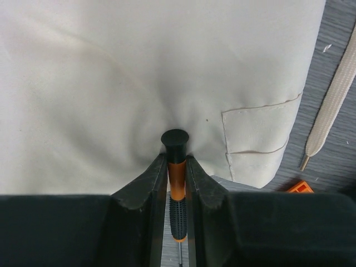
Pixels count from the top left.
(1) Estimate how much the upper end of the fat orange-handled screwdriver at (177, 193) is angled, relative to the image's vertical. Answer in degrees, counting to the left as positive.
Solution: 3
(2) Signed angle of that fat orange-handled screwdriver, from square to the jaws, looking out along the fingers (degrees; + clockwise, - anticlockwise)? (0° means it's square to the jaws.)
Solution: -3
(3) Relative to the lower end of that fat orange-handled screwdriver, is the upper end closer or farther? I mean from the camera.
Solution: Closer
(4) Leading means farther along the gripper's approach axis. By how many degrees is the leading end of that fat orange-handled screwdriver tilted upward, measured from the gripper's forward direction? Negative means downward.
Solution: 71
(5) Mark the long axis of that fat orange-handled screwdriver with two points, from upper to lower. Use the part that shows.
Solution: (173, 129) and (181, 266)
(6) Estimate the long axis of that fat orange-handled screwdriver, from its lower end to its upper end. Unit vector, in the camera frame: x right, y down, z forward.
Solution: (-0.03, -0.86, -0.51)
